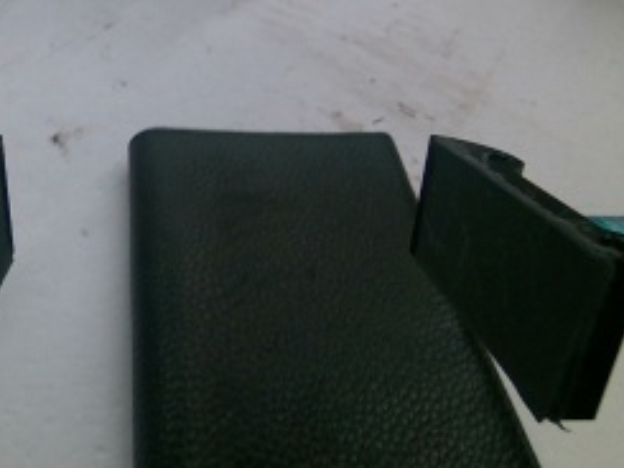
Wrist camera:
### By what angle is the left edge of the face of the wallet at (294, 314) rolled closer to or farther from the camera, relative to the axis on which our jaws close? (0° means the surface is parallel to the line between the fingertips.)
closer by 3°

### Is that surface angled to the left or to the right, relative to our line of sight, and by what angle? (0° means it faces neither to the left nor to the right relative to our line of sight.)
right by 16°

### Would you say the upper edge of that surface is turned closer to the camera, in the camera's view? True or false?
false

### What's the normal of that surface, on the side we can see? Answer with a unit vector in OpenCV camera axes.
(0.26, -0.55, -0.79)

